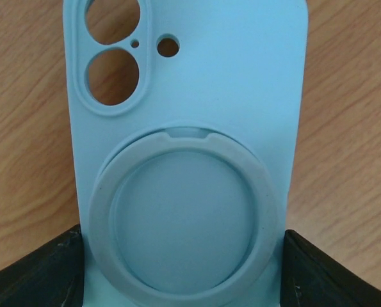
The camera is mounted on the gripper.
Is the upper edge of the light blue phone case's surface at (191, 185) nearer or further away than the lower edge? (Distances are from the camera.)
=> nearer
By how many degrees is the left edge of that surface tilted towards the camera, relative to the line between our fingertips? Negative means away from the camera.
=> 2
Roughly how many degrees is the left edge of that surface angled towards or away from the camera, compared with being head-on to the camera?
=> towards the camera by 3 deg
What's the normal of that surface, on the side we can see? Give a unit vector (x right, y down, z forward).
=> (0.05, 0.08, -1.00)
